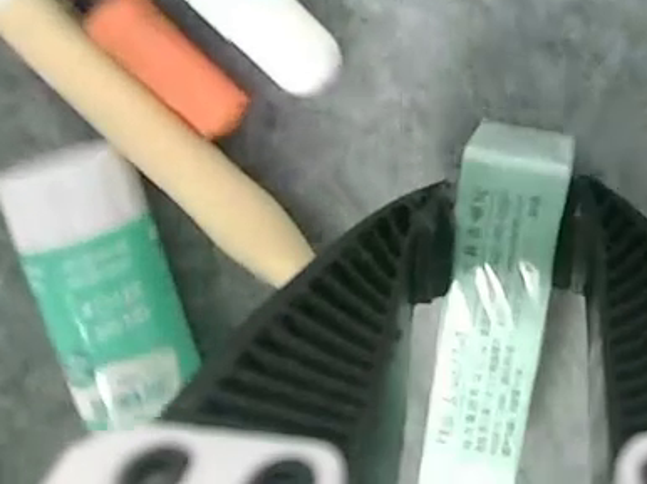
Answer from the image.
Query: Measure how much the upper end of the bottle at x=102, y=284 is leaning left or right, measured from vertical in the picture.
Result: 17° left
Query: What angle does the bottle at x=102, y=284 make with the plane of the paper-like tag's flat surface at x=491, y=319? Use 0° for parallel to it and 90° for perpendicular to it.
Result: 4°
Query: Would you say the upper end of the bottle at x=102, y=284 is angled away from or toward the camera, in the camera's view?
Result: toward
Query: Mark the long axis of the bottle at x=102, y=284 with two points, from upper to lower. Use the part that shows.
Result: x=62, y=149 and x=144, y=422
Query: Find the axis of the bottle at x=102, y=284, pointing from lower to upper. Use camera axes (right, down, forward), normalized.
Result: x=-0.26, y=-0.93, z=-0.26
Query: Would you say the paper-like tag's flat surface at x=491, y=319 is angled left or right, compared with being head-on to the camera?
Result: left
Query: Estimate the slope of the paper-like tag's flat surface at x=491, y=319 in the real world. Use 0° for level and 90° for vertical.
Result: 4°
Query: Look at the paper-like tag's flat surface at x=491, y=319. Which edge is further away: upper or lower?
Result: lower
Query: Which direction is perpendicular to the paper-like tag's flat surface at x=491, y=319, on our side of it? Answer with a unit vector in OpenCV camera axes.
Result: x=-0.32, y=0.40, z=-0.86
